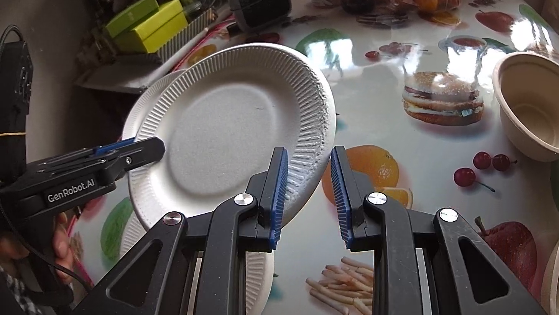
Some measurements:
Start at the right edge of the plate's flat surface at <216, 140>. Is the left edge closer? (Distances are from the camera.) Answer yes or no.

no

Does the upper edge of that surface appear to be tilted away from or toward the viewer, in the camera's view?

away

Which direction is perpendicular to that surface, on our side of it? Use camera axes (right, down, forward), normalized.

(-0.34, -0.36, -0.87)

